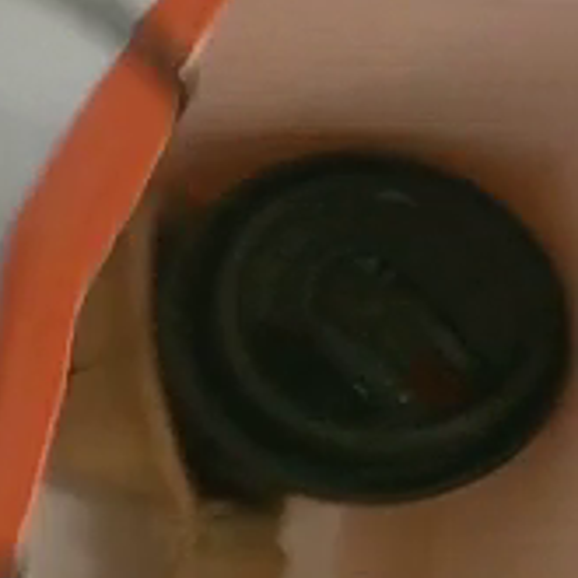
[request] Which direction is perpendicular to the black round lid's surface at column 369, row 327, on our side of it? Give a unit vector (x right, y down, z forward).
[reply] x=0.13, y=-0.26, z=-0.96
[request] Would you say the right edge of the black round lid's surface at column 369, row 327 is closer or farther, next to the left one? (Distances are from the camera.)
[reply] Farther.
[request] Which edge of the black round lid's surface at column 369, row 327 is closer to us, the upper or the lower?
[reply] Lower.
